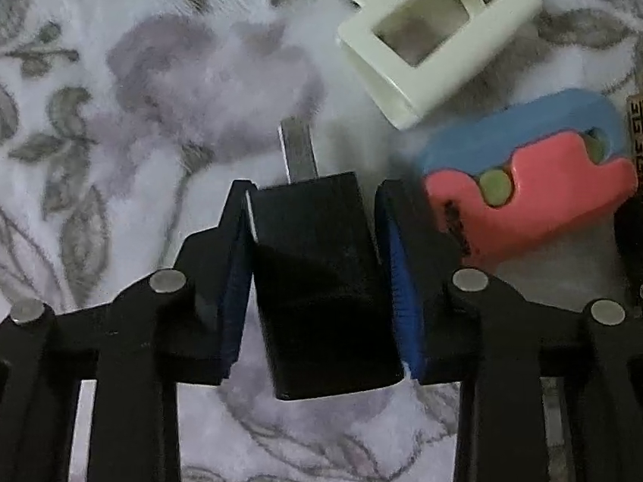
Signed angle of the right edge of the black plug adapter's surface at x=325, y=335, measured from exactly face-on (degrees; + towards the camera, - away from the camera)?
0
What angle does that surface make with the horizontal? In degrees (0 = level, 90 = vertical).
4°.
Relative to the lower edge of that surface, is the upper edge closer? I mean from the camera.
Yes.
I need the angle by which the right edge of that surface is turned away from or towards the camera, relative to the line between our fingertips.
2° towards.
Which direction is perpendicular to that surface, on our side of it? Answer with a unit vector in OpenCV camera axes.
(0.00, 0.13, -0.99)
